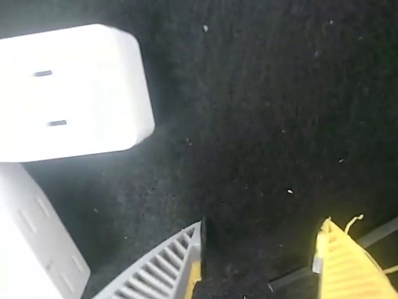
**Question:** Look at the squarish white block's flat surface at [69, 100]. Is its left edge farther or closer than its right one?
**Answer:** farther

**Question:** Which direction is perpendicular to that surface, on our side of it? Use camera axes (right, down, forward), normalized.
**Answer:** [-0.13, 0.18, -0.97]

